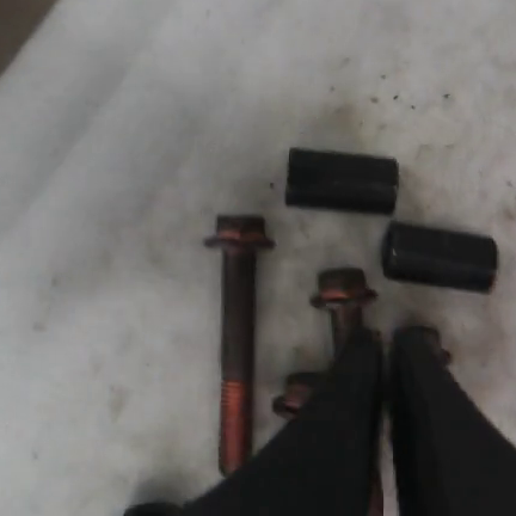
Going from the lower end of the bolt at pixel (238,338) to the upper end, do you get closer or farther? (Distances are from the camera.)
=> Closer
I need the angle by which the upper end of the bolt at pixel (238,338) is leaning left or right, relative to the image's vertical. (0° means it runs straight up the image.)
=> Right by 2°
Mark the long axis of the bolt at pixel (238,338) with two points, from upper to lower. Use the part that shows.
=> (242,216) and (234,474)
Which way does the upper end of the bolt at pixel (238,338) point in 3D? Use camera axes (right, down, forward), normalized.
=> (0.02, -1.00, -0.08)
